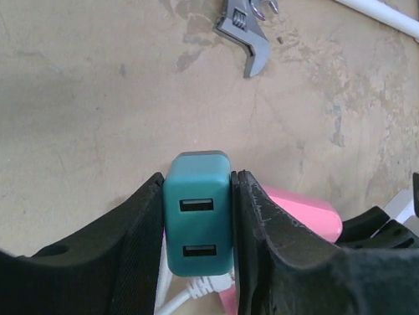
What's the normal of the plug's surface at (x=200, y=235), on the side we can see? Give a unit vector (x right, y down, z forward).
x=-0.01, y=0.35, z=-0.94

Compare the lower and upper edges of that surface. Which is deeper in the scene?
Lower

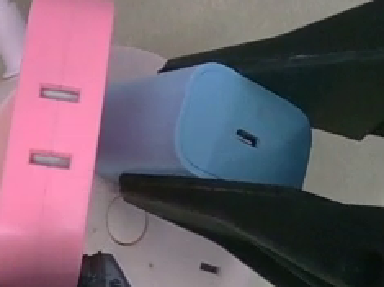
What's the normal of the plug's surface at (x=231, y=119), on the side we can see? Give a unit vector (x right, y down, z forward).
x=0.55, y=-0.03, z=-0.83

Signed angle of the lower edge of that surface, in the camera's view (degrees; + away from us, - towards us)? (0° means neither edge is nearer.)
-4

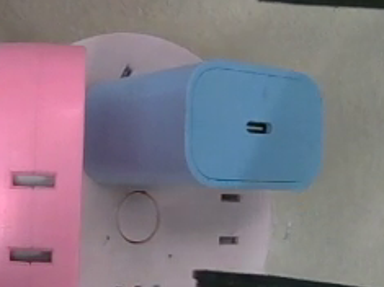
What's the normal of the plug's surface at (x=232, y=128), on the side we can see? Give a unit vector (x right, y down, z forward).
x=0.60, y=-0.01, z=-0.80

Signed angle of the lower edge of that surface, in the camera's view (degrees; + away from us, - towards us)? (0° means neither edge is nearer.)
-2

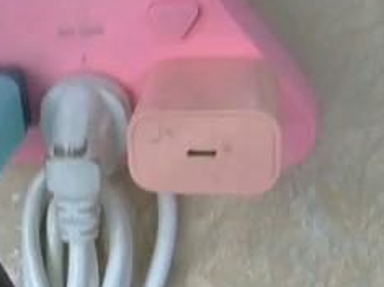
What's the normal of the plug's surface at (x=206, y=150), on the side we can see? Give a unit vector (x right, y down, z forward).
x=-0.03, y=0.30, z=-0.95

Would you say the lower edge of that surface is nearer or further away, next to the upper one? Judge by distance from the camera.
Further away

